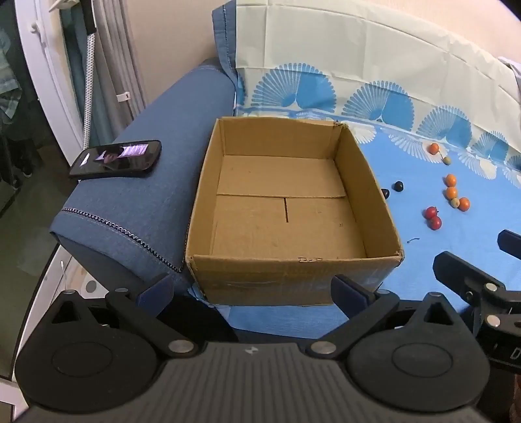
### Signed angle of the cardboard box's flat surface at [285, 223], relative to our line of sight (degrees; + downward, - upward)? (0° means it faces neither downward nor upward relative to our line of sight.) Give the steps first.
Normal (right, down, forward): [0.03, -0.64, -0.77]
Result: -37

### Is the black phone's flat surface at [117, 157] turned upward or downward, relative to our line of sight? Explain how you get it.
Normal (right, down, forward): [0.08, -0.62, -0.78]
Result: up

